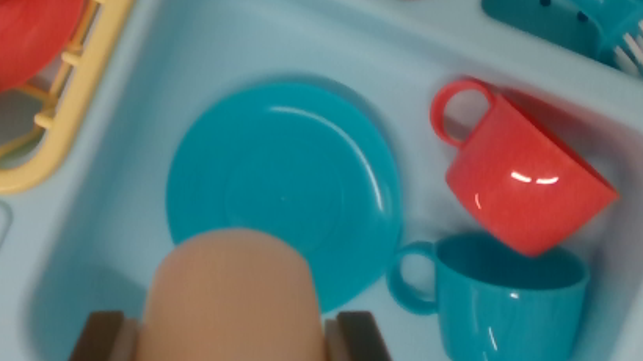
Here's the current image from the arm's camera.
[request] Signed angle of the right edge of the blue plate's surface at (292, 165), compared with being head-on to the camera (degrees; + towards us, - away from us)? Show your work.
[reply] Normal (right, down, forward): (-0.01, 0.15, -0.99)
Result: 2
